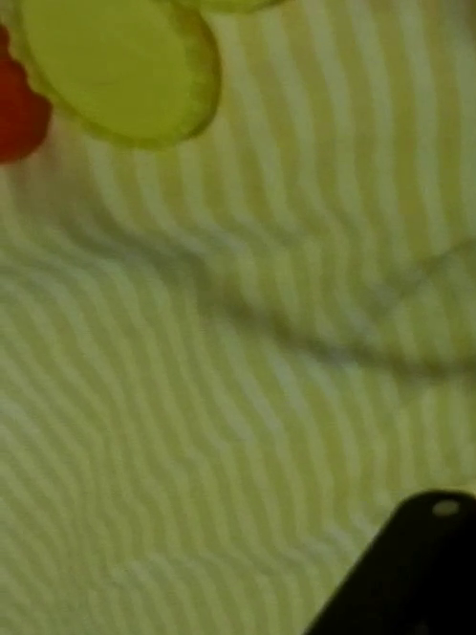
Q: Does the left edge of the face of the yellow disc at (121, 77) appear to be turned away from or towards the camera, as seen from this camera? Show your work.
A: Normal (right, down, forward): [-0.46, 0.49, -0.74]
Result: away
